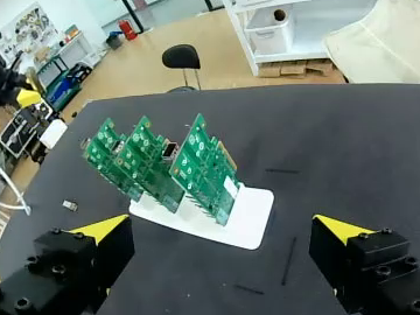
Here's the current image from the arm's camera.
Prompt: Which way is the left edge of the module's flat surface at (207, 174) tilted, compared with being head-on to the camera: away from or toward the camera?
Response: Toward the camera

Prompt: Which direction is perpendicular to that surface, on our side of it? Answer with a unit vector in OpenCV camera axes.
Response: (0.83, 0.07, -0.55)

